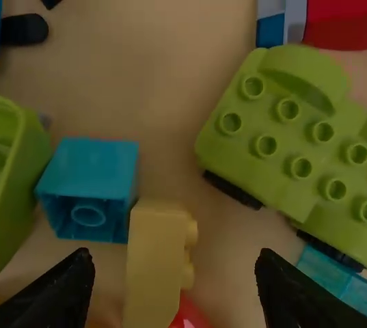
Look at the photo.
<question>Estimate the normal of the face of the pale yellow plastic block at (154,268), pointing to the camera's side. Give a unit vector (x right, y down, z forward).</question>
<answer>[0.04, 0.02, -1.00]</answer>
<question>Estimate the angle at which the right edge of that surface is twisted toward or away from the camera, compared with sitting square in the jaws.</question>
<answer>0°</answer>
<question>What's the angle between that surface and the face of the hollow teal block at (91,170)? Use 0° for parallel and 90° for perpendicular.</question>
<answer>37°</answer>
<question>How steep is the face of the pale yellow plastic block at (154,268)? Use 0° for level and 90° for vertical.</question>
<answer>2°</answer>
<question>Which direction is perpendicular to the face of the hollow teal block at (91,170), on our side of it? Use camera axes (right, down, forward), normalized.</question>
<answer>[0.03, -0.59, -0.81]</answer>
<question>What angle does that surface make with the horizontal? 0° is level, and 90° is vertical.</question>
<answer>35°</answer>
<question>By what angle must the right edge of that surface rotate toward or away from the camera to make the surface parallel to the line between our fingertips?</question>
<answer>0°</answer>
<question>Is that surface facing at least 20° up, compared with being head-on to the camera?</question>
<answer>yes</answer>
